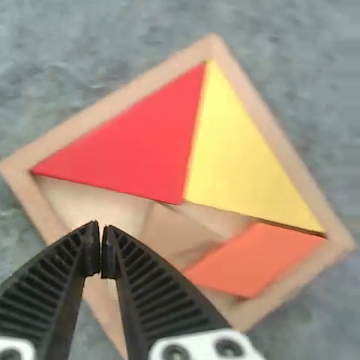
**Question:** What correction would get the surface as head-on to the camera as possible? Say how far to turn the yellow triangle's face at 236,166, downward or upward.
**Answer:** Turn it down by 8°

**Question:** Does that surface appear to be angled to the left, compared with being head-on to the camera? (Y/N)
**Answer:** N

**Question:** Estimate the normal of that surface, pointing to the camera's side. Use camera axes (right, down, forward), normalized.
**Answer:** (0.29, -0.09, -0.95)

